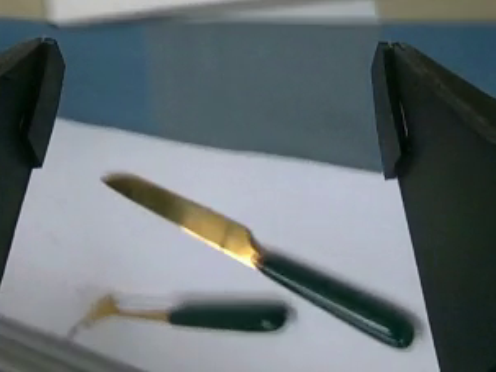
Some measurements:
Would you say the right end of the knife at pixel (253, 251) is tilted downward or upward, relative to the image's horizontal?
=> Downward.
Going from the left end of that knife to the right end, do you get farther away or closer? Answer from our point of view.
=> Closer.
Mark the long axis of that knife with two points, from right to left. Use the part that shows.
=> (412, 340) and (108, 169)
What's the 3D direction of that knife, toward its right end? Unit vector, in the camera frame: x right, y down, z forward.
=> x=0.82, y=0.39, z=-0.41
